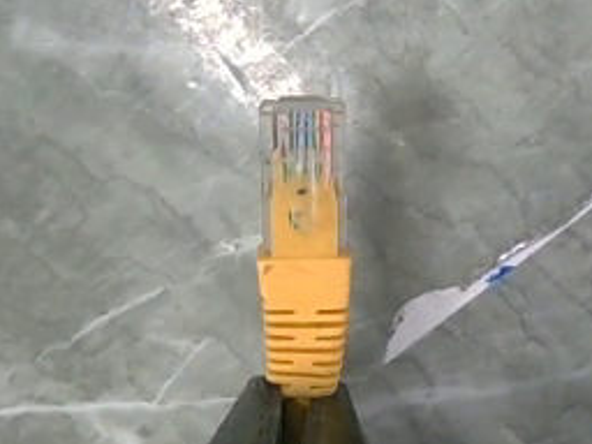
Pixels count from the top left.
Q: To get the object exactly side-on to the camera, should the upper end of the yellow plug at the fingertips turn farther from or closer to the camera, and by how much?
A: turn it farther from the camera by 19°
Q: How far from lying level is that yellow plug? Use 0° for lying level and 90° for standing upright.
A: 3°
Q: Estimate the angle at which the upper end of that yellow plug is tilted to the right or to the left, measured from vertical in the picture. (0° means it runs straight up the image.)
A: left by 1°
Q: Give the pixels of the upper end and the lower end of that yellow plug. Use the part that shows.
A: (302,97) and (308,397)
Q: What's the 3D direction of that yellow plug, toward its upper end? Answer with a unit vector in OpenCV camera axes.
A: [-0.02, -0.96, -0.28]
